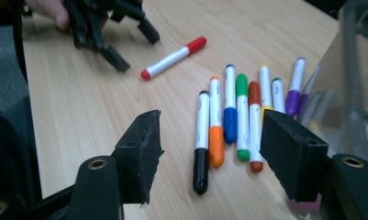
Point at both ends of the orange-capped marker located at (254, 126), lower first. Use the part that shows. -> (255, 172) and (254, 81)
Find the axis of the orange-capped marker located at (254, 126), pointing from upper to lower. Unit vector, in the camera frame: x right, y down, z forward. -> (-0.20, 0.79, -0.57)
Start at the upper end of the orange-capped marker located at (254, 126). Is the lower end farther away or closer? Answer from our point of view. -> closer
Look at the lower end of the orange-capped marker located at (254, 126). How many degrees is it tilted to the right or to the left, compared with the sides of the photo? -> to the right by 1°
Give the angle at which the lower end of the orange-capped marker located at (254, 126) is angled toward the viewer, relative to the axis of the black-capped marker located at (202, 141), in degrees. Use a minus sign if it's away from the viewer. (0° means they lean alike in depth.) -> 1
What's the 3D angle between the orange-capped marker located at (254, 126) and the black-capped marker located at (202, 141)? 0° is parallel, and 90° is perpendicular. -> 7°
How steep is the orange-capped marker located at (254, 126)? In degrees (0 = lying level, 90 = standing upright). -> 1°
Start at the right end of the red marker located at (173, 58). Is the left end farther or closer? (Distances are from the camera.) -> closer
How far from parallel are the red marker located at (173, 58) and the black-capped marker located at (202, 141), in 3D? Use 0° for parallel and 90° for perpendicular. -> 41°
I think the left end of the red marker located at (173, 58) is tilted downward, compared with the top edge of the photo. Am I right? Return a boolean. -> true
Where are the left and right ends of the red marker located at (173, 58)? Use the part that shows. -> (141, 77) and (206, 39)
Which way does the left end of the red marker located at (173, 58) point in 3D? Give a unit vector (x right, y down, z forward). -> (-0.71, 0.56, -0.43)
